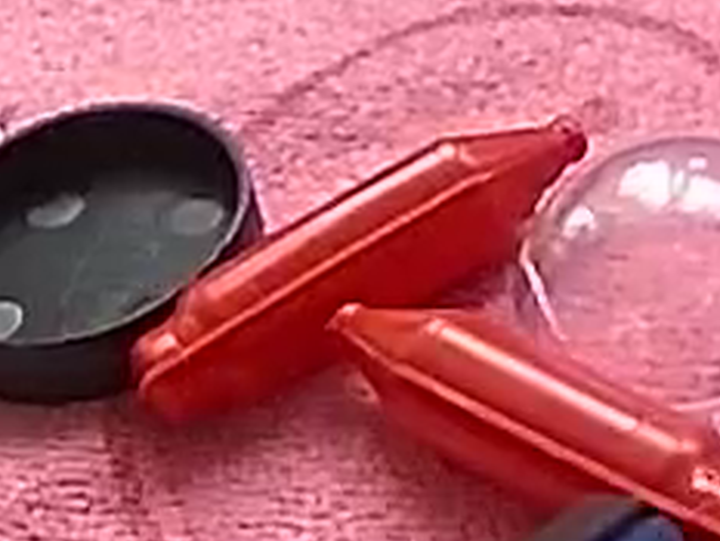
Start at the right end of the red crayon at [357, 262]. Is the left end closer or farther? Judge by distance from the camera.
closer
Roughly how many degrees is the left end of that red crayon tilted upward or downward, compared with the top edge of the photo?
downward by 29°
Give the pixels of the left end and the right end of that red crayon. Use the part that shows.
[133, 389] and [583, 136]
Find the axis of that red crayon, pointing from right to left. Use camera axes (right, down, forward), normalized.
x=-0.84, y=0.46, z=-0.28
